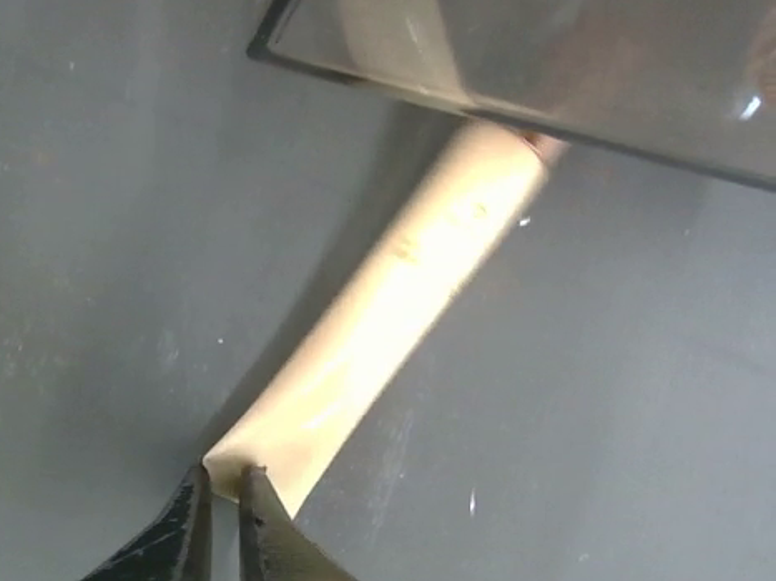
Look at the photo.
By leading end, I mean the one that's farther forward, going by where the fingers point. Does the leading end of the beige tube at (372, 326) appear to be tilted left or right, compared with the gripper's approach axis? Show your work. Ends: upper (529, 121); lower (234, 505)
Axis, lower to upper (right, down, forward): [0.58, -0.77, 0.25]
Fingers: [-0.15, -0.66, 0.74]
Result: right
